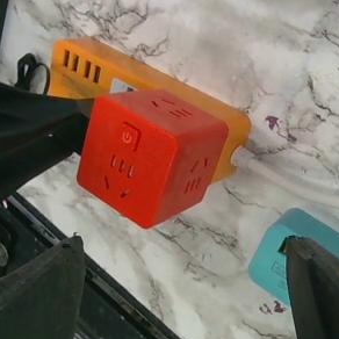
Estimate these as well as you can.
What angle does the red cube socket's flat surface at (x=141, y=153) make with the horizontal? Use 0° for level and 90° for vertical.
2 degrees.
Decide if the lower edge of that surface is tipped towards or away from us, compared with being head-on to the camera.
Away.
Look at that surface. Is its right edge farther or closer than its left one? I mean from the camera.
Closer.
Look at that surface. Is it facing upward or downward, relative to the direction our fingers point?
Up.
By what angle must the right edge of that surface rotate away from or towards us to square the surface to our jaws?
Turn it 28 degrees away from us.
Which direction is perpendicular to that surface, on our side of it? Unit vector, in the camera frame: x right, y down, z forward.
(-0.55, 0.23, -0.80)
